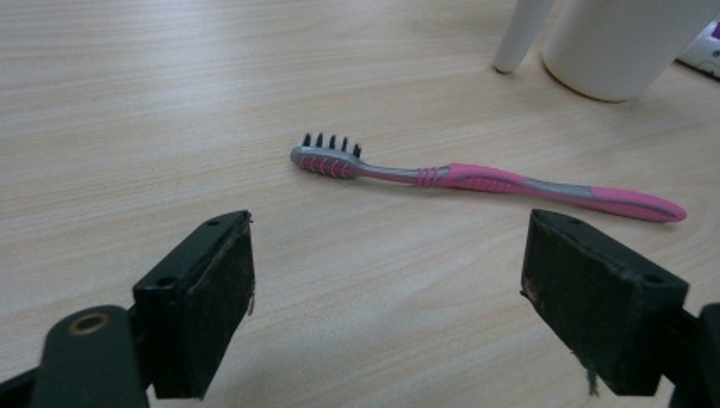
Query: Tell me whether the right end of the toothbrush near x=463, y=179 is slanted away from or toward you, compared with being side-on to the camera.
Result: Away
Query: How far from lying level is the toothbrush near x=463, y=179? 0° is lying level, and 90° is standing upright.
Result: 0°
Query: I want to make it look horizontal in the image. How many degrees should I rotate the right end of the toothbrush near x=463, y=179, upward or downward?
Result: Turn it up by 8°
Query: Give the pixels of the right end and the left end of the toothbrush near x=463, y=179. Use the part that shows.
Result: x=687, y=209 and x=290, y=156
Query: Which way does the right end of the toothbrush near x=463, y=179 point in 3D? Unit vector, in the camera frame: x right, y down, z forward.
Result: x=0.99, y=0.12, z=0.09
